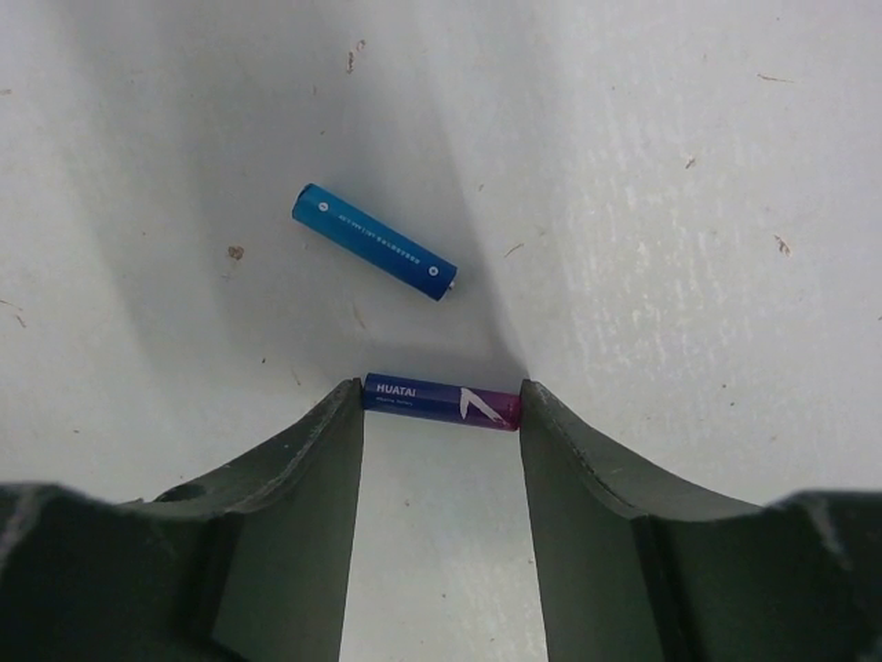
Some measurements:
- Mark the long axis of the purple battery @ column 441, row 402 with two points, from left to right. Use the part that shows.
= column 363, row 390 and column 520, row 415
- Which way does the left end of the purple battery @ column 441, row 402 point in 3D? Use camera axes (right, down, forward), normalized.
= (-0.99, -0.16, 0.02)
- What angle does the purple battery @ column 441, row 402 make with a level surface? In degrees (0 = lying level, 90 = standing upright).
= 3 deg.
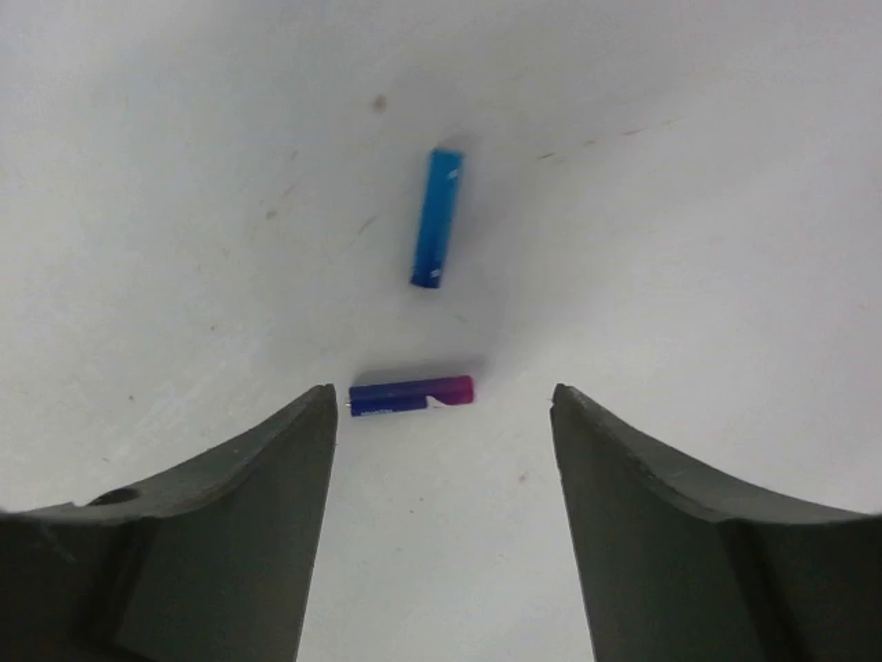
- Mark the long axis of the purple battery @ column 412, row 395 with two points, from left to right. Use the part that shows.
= column 349, row 402 and column 474, row 389
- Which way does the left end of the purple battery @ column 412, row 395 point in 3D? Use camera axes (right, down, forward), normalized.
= (-0.97, 0.08, -0.23)
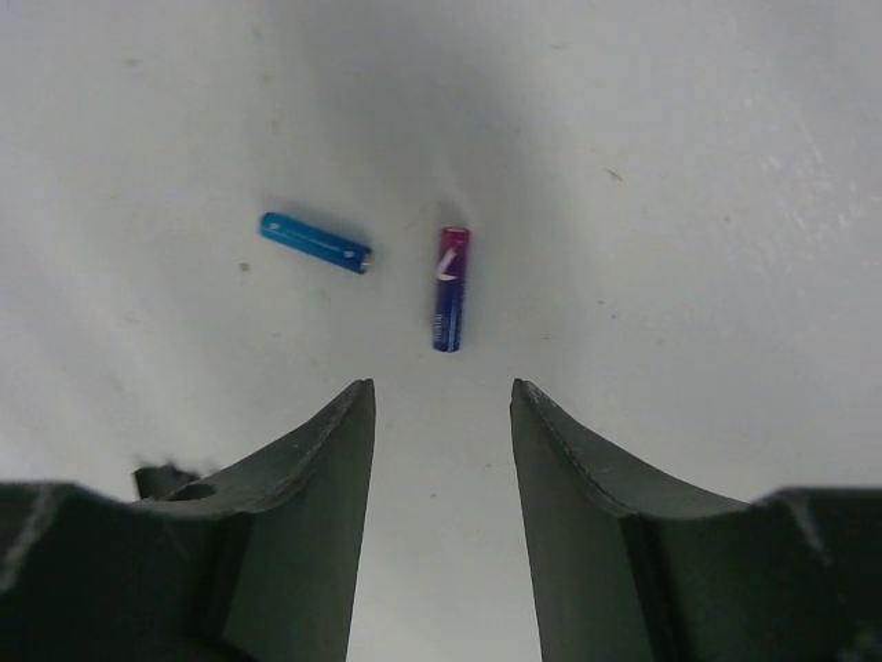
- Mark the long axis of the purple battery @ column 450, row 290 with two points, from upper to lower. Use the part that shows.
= column 455, row 227 and column 445, row 352
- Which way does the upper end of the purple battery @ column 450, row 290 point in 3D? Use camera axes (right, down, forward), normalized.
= (0.07, -0.93, -0.35)
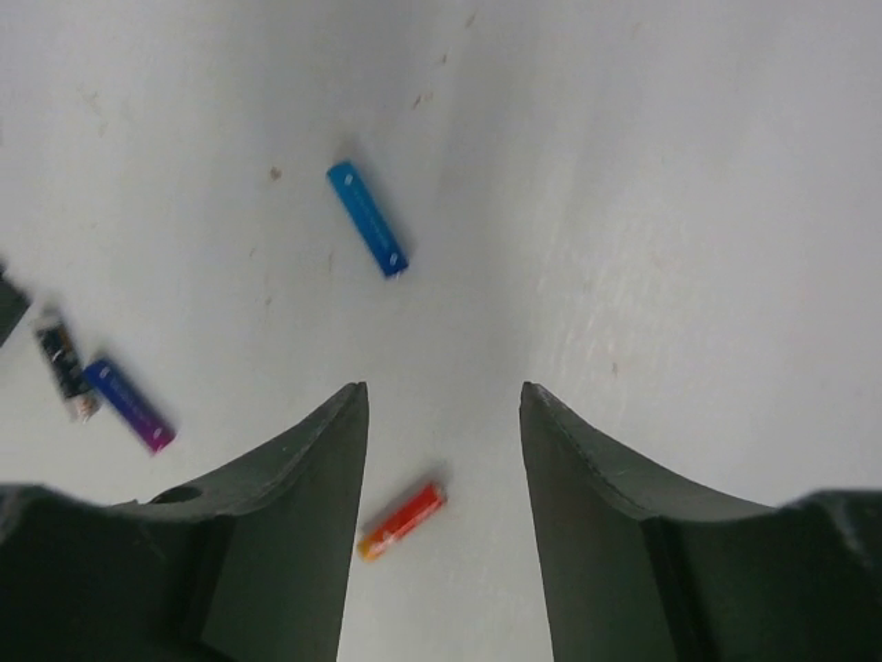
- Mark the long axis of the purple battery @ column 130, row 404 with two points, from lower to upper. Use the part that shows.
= column 166, row 445 and column 93, row 362
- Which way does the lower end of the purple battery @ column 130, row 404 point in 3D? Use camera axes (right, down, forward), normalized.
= (0.60, 0.79, 0.12)
